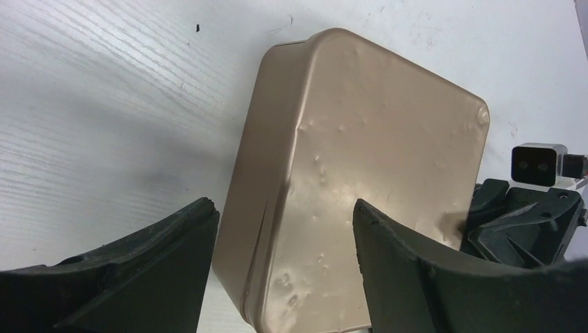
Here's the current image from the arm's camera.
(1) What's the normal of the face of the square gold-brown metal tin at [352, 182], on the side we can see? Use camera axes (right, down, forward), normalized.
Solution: [0.48, 0.15, -0.87]
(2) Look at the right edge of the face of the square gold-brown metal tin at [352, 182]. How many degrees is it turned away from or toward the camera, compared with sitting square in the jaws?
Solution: 29° away
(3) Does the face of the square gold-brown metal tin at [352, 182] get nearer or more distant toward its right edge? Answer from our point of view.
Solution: More distant
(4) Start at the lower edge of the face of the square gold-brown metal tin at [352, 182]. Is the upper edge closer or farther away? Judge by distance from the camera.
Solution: Closer
